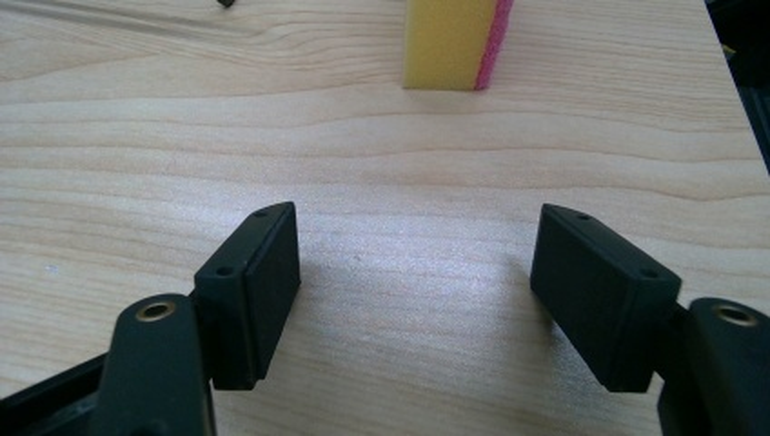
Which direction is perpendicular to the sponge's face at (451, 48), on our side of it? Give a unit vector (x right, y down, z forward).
x=-0.07, y=0.89, z=-0.46
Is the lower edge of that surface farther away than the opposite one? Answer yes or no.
yes
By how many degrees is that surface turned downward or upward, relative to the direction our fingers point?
downward by 45°
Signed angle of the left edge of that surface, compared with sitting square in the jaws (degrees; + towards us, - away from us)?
-4
